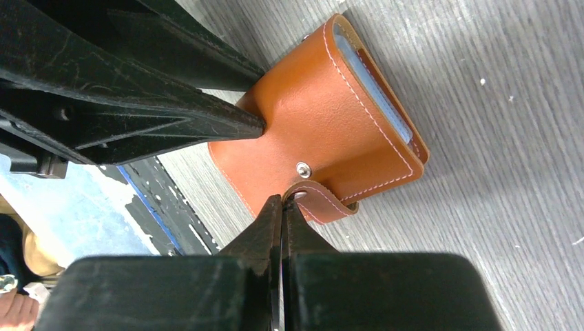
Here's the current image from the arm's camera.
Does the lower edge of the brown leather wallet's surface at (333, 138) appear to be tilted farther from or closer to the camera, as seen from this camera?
Farther.

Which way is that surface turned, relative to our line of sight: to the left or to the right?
Left.

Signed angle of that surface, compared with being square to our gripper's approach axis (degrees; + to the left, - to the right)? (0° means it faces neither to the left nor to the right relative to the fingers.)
34

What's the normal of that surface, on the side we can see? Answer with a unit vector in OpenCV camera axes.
(-0.53, 0.47, -0.70)

